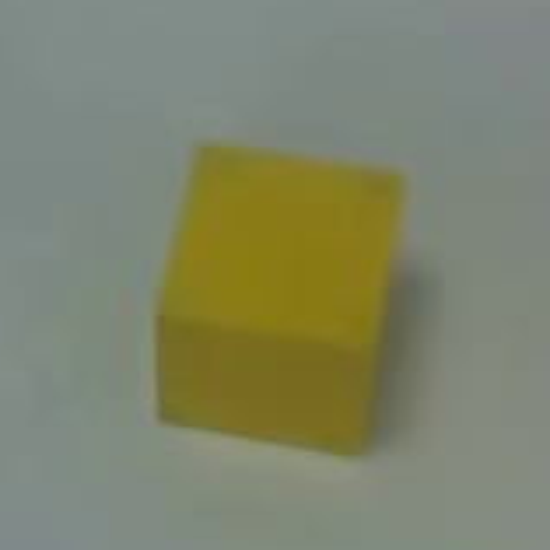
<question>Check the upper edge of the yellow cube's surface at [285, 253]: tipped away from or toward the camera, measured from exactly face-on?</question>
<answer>away</answer>
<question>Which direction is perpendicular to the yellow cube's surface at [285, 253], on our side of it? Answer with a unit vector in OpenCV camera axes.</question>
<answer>(0.07, -0.59, -0.80)</answer>
